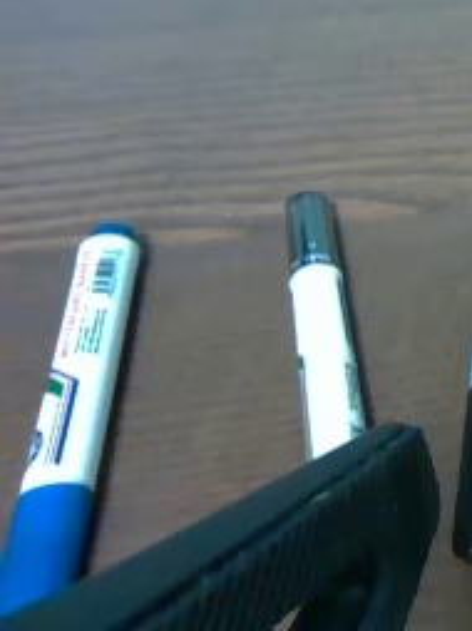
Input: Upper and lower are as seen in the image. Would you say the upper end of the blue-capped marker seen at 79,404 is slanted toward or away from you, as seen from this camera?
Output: away
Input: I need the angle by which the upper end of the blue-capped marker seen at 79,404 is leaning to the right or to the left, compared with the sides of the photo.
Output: right by 11 degrees
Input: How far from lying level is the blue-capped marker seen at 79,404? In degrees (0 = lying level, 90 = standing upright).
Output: 2 degrees
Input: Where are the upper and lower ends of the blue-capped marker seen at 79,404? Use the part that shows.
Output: 112,223 and 38,608
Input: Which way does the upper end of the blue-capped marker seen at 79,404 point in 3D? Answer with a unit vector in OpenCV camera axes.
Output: [-0.01, -0.77, 0.64]
